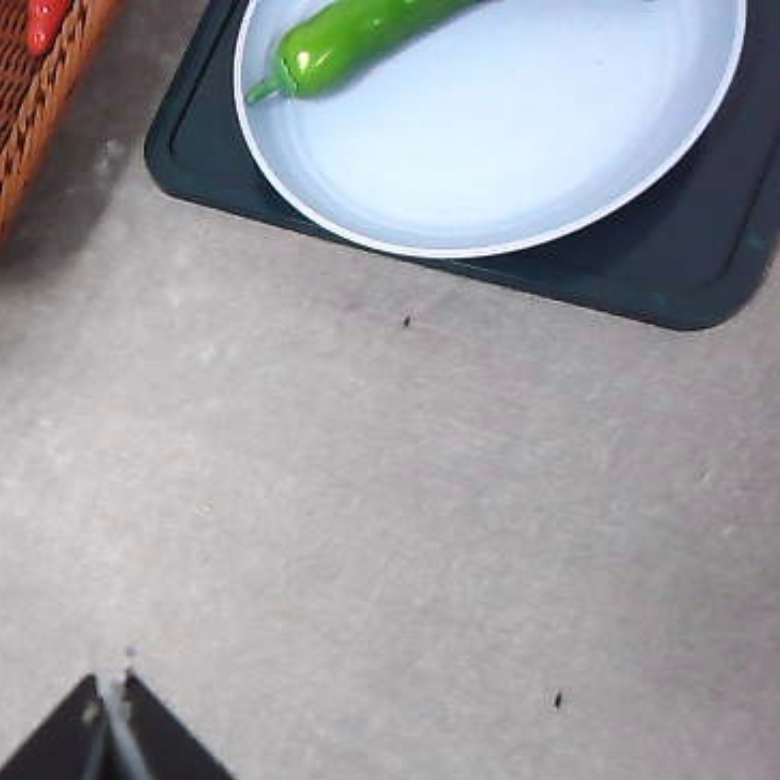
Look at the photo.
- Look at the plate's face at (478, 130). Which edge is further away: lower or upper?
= upper
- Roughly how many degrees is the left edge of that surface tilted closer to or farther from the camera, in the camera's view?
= farther by 2°
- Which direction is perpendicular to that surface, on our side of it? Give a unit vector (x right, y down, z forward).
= (-0.07, -0.35, -0.93)
